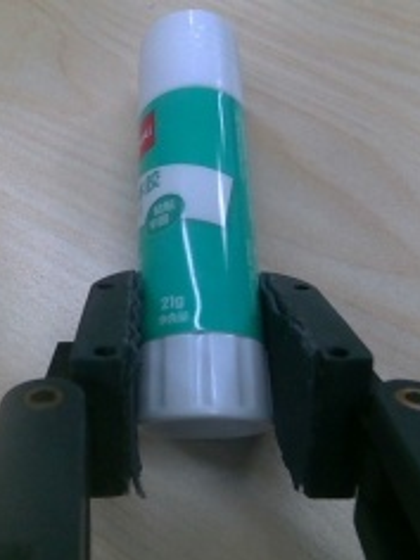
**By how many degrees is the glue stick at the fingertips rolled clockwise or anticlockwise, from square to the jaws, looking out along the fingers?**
1° anticlockwise

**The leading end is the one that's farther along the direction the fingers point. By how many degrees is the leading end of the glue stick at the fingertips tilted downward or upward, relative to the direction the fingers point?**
50° upward

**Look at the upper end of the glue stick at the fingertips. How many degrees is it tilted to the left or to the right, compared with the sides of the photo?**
3° to the left

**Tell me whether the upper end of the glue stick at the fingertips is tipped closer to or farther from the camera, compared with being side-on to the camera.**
Farther from the camera

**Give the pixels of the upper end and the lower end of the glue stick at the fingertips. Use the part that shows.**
x=188, y=10 and x=210, y=438

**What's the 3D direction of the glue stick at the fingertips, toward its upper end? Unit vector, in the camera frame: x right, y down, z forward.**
x=-0.05, y=-0.92, z=0.38

